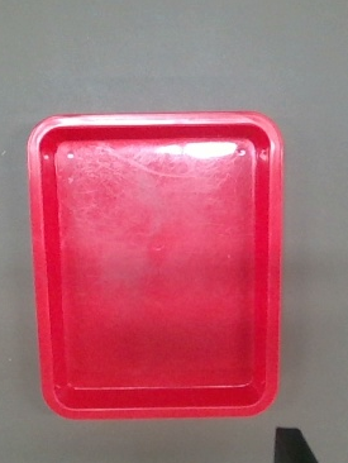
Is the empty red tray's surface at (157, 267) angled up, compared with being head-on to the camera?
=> No
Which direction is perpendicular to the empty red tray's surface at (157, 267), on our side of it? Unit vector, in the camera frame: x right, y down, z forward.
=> x=0.01, y=0.10, z=-1.00
